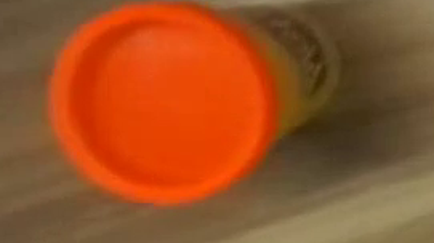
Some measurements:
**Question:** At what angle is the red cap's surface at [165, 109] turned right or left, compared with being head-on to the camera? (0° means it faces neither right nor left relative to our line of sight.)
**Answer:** Left by 36 degrees.

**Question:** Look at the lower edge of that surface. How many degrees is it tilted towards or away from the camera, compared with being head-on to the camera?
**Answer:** Away from the camera by 11 degrees.

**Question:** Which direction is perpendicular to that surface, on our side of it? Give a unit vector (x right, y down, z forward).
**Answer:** [-0.55, 0.17, -0.82]

